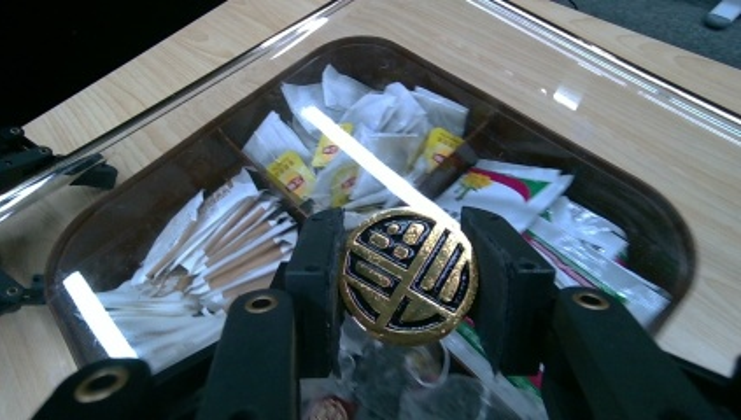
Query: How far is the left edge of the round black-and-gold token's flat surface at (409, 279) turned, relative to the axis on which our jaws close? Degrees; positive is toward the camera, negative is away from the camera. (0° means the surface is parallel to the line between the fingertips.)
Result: -5
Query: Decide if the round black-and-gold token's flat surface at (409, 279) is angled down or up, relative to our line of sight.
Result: up
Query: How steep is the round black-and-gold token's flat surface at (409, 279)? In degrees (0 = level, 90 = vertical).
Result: 2°
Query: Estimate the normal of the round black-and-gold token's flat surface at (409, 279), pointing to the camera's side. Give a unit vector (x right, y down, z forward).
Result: (-0.08, -0.49, -0.87)
